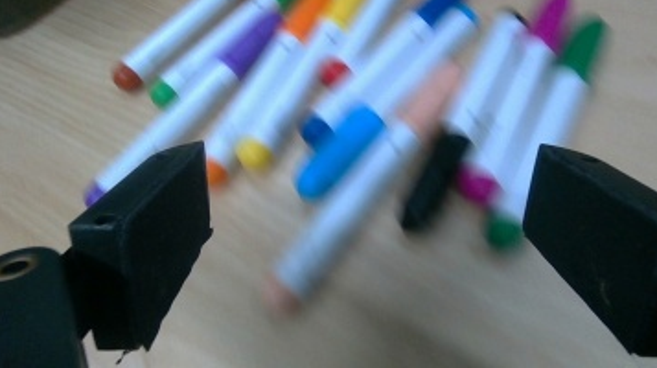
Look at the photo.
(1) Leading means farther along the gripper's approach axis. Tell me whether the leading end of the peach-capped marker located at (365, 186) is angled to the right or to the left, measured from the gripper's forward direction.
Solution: to the right
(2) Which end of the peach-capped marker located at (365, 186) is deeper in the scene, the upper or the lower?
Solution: the upper end
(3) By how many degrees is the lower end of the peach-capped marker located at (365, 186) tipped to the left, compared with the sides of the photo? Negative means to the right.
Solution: 37
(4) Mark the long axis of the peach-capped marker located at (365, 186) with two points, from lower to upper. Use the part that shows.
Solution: (273, 308) and (455, 66)
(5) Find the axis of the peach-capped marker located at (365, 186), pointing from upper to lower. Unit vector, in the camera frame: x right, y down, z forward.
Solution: [-0.60, 0.75, -0.29]
